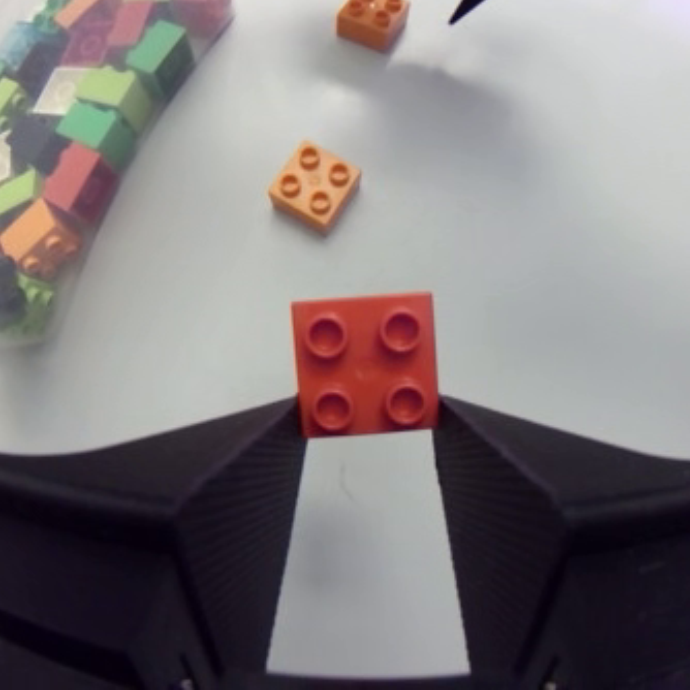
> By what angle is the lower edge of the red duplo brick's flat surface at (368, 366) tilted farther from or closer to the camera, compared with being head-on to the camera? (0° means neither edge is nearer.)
5 degrees farther from the camera
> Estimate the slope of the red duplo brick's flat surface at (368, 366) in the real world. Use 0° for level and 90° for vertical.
6 degrees
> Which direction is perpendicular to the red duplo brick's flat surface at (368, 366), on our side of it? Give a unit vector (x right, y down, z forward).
[-0.03, 0.03, -1.00]
